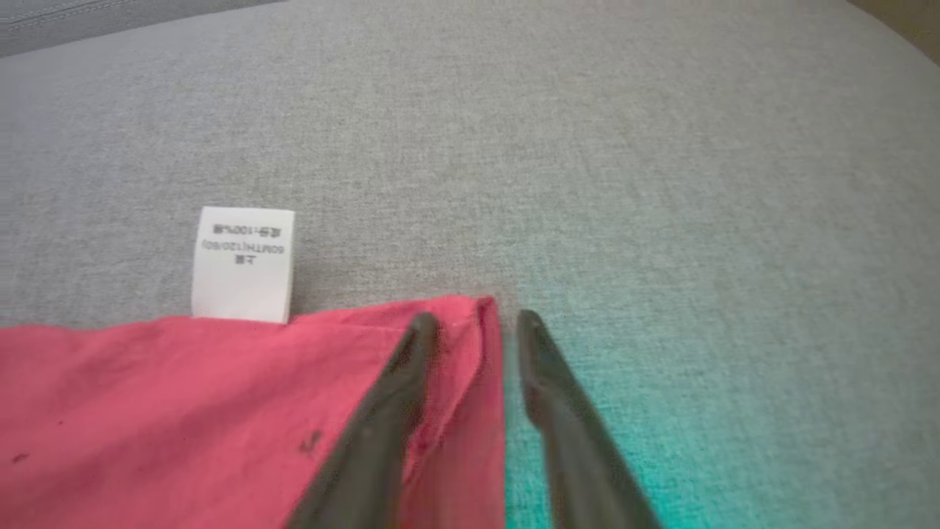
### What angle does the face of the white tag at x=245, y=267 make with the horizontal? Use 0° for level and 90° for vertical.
39 degrees

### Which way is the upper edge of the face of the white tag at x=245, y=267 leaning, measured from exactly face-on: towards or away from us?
towards

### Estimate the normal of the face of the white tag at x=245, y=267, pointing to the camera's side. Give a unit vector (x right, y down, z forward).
x=0.11, y=0.16, z=-0.98

